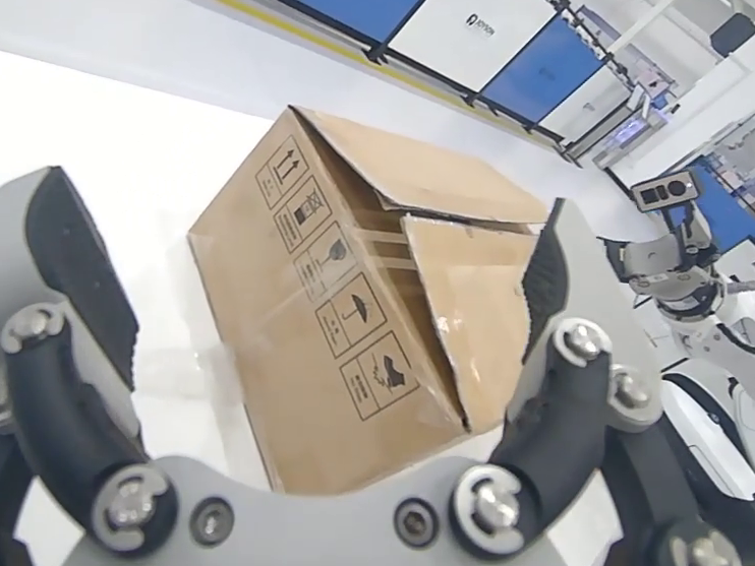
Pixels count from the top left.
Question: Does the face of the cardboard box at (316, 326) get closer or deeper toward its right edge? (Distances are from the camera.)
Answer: closer

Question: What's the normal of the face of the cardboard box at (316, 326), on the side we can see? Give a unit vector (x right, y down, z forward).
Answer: [-0.61, 0.05, -0.79]

